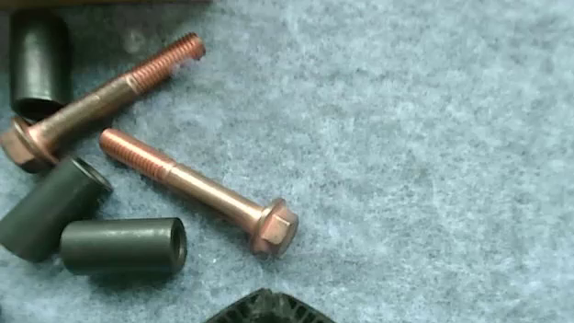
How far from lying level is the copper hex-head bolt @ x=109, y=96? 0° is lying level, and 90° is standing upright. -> 7 degrees
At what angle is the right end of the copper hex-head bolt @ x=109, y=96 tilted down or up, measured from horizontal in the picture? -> 32 degrees up
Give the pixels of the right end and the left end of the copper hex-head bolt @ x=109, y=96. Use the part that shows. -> x=201, y=40 and x=10, y=158
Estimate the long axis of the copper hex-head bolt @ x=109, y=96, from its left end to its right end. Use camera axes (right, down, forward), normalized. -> [0.78, -0.56, 0.27]
